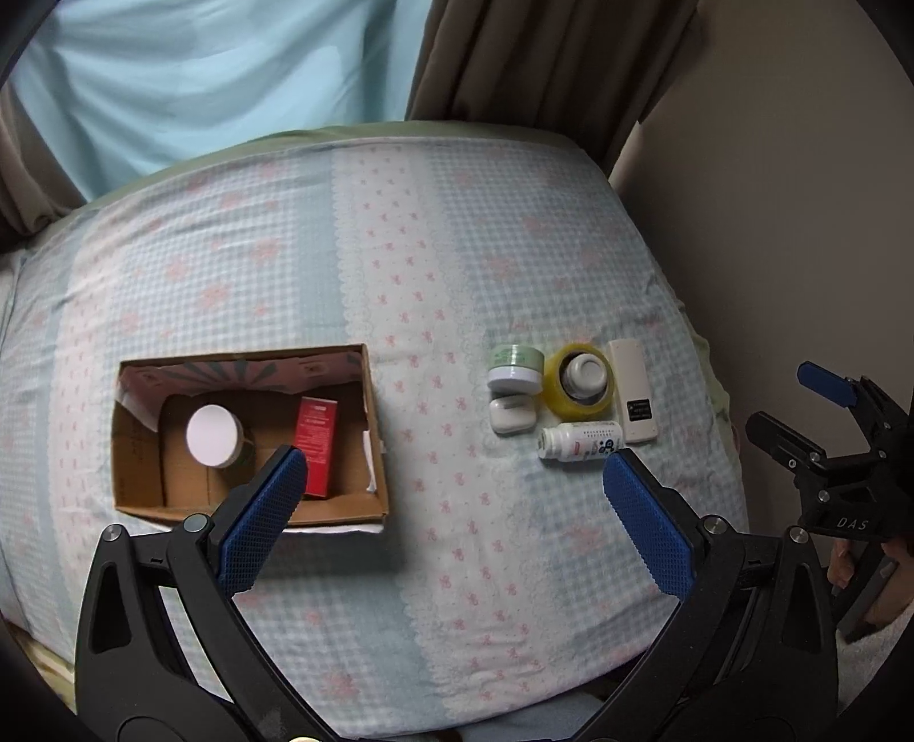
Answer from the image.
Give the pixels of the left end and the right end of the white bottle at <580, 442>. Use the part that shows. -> <537, 447> and <623, 436>
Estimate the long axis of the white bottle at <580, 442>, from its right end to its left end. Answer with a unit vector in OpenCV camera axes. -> [-1.00, 0.05, -0.01]
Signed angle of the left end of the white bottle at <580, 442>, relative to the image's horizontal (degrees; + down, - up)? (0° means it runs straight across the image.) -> 7
